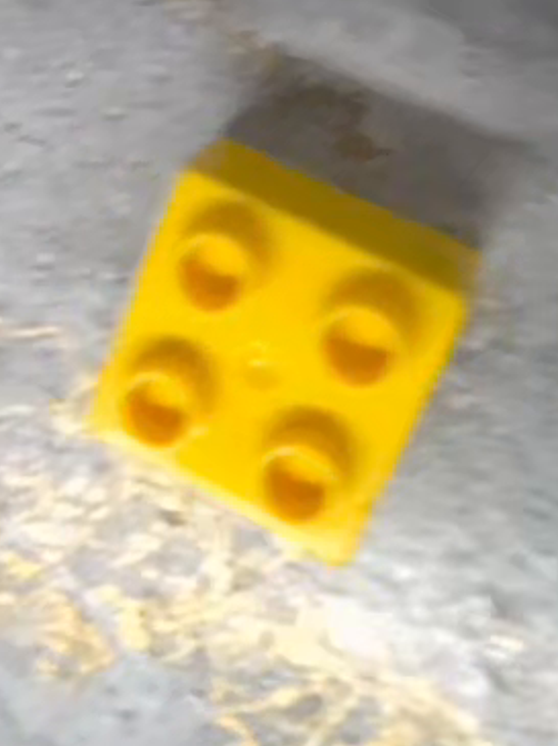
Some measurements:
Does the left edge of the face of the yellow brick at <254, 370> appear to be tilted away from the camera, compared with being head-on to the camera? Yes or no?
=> yes
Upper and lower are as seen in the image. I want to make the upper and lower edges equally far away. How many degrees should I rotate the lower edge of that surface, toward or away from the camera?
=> turn it toward the camera by 15 degrees
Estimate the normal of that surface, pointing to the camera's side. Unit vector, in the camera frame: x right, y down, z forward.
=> [-0.20, 0.26, -0.95]
